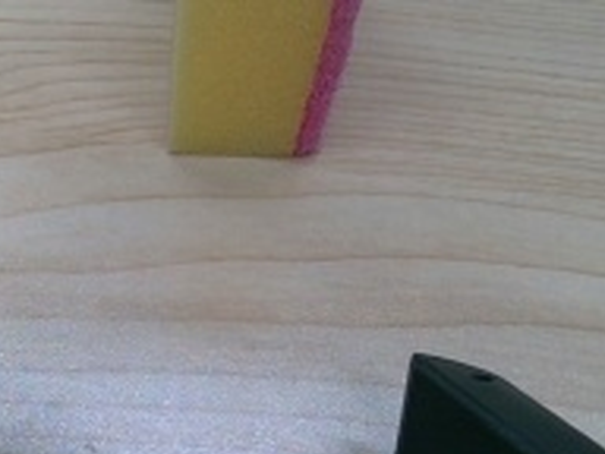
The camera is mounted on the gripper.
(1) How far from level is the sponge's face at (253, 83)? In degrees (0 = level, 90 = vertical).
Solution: 89 deg
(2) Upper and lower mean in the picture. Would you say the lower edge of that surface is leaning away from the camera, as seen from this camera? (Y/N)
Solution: Y
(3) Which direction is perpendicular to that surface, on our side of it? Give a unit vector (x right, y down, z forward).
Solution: (0.06, 0.77, -0.64)
